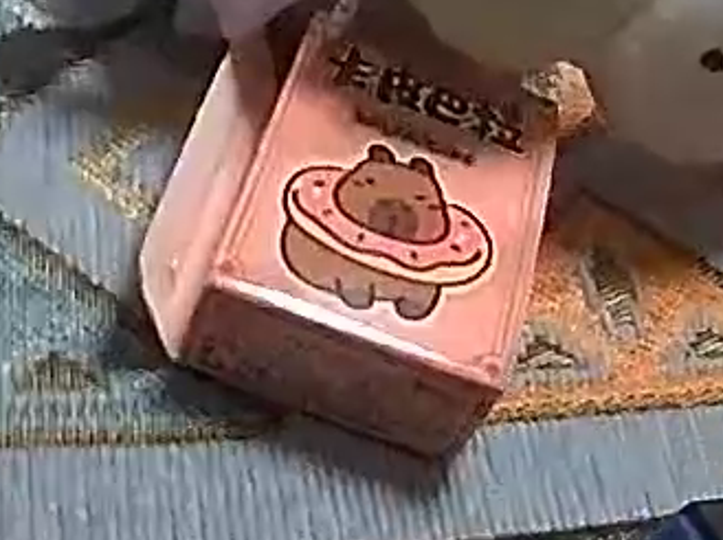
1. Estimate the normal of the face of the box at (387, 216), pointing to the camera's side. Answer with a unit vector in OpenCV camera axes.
x=0.28, y=-0.58, z=-0.76
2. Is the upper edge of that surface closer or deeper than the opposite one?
Deeper
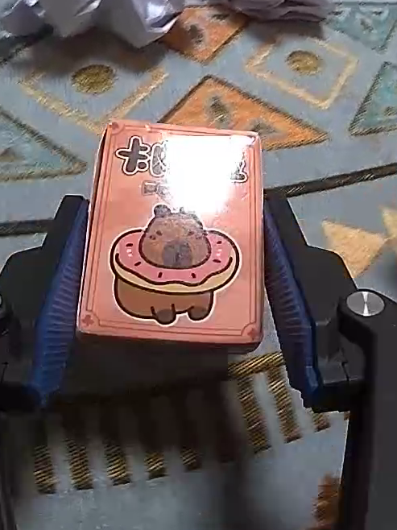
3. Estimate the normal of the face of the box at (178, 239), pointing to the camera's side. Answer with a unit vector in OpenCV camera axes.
x=0.11, y=-0.29, z=-0.95
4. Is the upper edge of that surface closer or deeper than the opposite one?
Deeper
